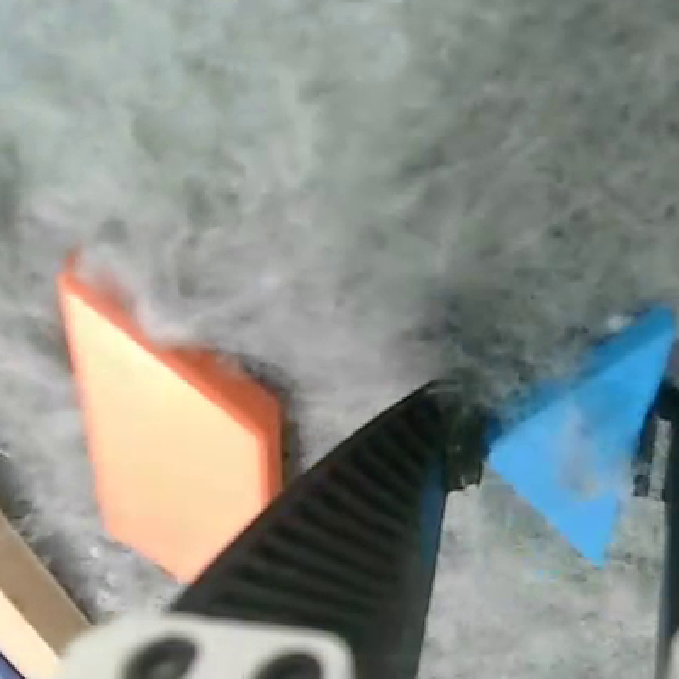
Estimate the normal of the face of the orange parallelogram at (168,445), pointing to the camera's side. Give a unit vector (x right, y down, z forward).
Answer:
[-0.28, 0.57, -0.77]
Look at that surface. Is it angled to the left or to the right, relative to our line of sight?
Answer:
to the left
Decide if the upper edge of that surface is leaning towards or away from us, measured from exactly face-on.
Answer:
towards us
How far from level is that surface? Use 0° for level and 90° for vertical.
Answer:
3°
